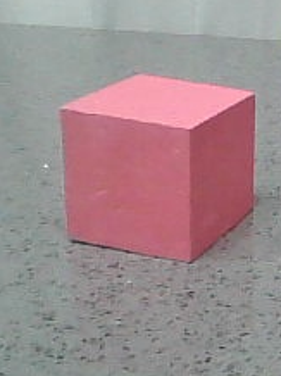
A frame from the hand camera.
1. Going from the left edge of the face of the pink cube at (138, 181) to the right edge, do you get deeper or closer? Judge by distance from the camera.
closer
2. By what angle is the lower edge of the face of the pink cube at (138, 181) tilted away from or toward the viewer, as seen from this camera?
away from the viewer by 23°
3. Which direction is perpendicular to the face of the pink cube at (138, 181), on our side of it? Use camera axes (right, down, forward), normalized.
x=-0.55, y=0.34, z=-0.77
